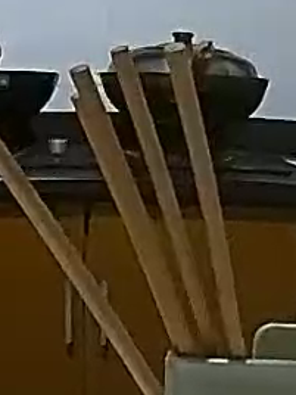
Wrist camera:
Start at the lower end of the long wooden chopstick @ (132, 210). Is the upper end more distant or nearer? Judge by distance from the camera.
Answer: nearer
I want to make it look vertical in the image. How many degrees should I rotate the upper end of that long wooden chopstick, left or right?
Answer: turn it right by 22°
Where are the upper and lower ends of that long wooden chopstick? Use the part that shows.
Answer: (72, 67) and (188, 355)
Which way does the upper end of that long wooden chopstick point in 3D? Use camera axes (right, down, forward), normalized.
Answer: [-0.32, -0.87, -0.37]
